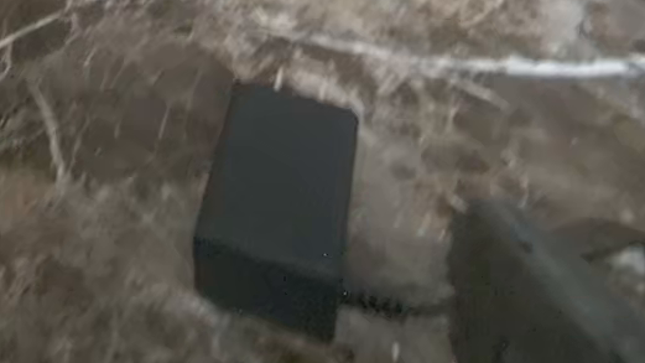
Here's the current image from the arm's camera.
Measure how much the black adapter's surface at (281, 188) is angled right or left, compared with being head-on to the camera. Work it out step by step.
Normal (right, down, forward): x=0.05, y=-0.60, z=-0.80
Result: 1° right.
